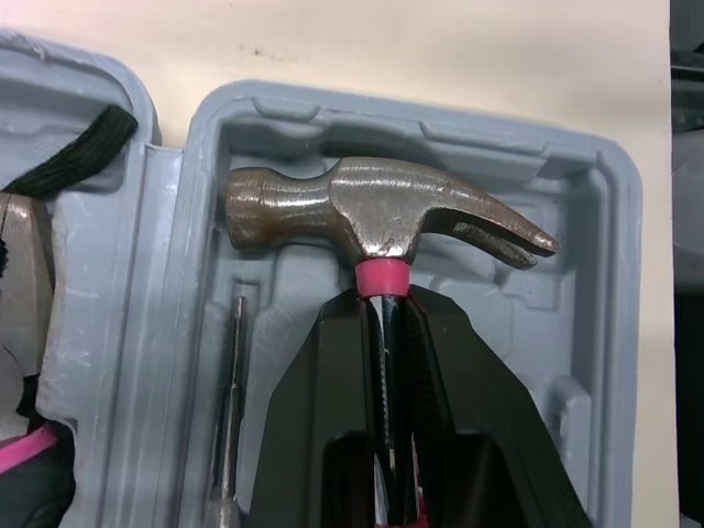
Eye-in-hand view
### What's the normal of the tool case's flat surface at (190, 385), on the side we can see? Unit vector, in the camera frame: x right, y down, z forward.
x=0.06, y=-0.07, z=-1.00

